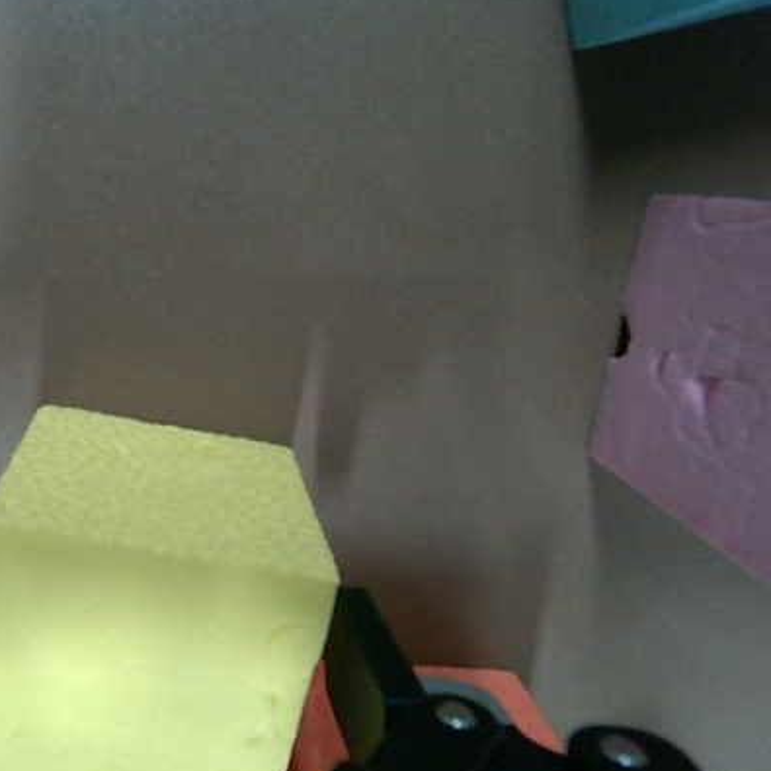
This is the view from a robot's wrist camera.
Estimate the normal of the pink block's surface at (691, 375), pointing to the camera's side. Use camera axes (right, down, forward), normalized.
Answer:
x=-0.95, y=-0.10, z=-0.30
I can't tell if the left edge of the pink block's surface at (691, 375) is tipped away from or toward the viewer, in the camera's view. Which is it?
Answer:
away
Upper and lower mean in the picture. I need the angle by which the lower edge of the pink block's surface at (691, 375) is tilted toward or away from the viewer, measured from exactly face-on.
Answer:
toward by 9 degrees
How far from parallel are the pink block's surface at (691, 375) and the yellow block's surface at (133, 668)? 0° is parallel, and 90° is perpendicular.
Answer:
89 degrees
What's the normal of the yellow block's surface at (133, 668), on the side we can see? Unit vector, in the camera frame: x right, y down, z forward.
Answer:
x=0.26, y=0.26, z=-0.93
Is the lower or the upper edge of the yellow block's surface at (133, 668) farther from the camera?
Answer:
lower
